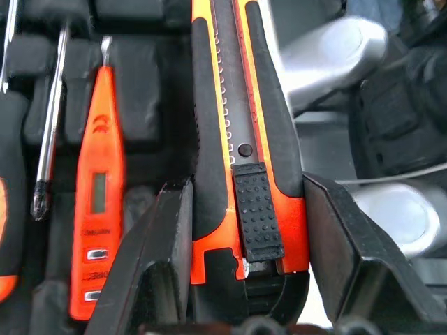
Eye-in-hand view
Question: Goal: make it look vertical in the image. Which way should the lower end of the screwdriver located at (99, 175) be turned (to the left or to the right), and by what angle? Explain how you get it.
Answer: Ends: lower (89, 319); upper (110, 36)
Result: turn it right by 4°

